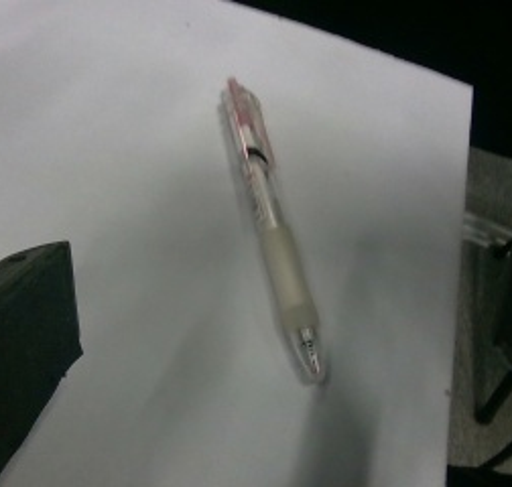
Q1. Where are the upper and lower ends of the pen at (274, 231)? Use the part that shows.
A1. (232, 79) and (316, 381)

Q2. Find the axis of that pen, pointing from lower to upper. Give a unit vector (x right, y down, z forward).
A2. (-0.20, -0.82, 0.53)

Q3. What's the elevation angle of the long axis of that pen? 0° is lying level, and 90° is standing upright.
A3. 3 degrees

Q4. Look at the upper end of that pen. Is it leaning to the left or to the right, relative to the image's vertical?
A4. left

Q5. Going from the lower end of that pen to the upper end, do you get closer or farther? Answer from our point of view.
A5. farther

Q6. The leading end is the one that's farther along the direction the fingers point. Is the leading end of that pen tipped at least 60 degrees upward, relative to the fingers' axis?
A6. no

